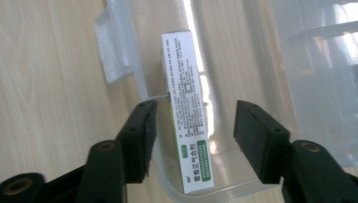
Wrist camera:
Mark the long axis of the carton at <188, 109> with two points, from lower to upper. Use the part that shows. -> <200, 191> and <176, 31>
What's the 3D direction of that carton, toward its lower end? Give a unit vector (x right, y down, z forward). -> (0.15, 0.99, -0.01)
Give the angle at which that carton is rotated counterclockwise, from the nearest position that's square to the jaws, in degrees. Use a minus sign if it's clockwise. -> 9
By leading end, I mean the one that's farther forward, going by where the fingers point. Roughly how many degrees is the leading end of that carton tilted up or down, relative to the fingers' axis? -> 72° up.
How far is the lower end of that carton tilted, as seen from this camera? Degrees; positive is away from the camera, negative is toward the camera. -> 3
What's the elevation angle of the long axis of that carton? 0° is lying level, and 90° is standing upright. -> 2°.
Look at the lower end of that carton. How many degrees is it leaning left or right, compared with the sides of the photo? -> 9° right.
